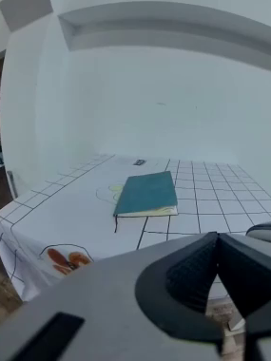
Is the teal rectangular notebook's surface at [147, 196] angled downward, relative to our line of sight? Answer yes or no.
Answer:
No
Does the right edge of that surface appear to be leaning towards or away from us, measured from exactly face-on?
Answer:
Towards
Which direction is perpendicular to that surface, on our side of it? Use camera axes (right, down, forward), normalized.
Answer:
(-0.22, -0.89, -0.40)
